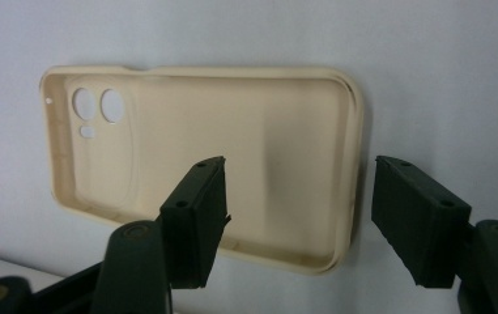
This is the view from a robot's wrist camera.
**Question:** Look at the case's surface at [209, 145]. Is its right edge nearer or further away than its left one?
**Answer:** Nearer.

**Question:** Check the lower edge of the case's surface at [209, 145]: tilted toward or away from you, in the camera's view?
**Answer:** Away.

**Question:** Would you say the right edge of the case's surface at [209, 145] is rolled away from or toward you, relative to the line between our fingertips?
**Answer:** Toward.

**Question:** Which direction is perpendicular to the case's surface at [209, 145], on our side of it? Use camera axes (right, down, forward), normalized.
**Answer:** [-0.44, 0.18, -0.88]

